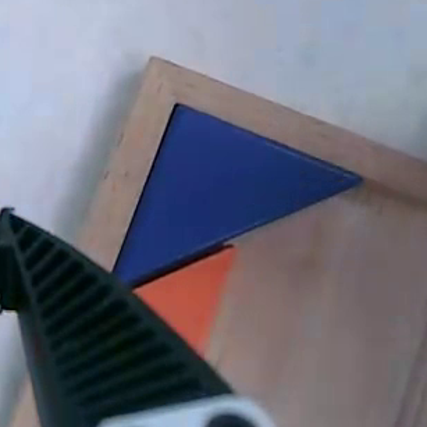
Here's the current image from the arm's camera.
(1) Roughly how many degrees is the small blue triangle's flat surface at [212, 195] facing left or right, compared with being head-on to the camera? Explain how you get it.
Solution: Normal (right, down, forward): (0.21, -0.05, -0.98)
Result: right by 12°
